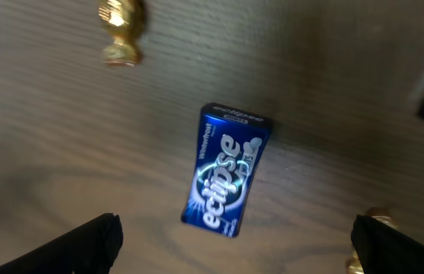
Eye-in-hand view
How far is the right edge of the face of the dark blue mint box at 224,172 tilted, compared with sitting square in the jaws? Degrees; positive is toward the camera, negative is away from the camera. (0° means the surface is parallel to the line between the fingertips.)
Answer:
7
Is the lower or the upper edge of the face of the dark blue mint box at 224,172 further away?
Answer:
lower
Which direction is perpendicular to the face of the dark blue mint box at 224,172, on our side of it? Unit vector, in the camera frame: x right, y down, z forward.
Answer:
[-0.24, 0.38, -0.90]
